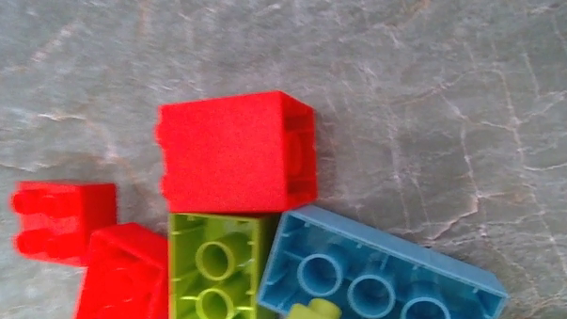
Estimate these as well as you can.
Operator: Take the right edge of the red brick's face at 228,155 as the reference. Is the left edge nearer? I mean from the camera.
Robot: nope
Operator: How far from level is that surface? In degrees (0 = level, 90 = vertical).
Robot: 1 degree
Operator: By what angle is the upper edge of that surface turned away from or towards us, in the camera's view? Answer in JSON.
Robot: {"direction": "none", "degrees": 0}
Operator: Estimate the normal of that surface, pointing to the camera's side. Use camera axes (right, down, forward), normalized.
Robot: x=-0.35, y=0.00, z=-0.94
